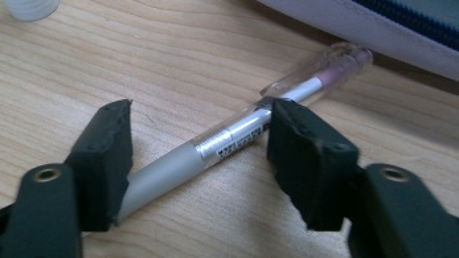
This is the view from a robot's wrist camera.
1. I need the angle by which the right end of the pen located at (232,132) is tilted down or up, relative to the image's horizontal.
up by 33 degrees
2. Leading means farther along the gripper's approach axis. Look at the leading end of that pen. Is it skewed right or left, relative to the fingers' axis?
right
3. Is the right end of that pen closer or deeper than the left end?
deeper
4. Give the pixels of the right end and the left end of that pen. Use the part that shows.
(364,44) and (112,210)
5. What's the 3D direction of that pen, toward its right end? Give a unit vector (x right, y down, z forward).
[0.75, -0.49, 0.44]
